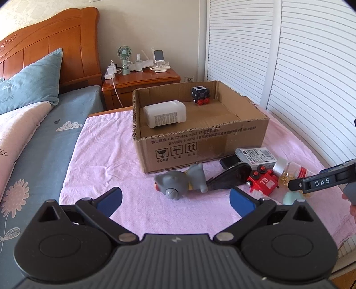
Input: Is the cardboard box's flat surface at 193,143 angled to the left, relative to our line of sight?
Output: no
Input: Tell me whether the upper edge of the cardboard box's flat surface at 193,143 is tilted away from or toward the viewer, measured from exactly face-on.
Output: toward
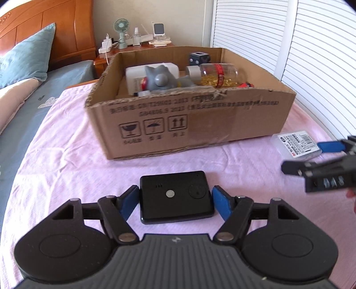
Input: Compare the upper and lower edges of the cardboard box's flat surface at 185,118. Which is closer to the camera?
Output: upper
